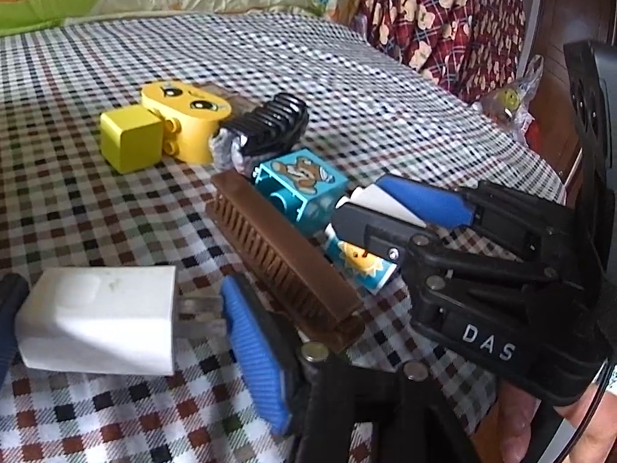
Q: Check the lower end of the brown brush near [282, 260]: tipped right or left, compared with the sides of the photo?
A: Right.
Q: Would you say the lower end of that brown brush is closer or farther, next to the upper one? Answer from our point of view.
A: Closer.
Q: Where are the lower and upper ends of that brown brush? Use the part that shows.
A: [349, 344] and [212, 178]
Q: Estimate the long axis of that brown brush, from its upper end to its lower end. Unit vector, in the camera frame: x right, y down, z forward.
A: [0.64, 0.66, -0.40]
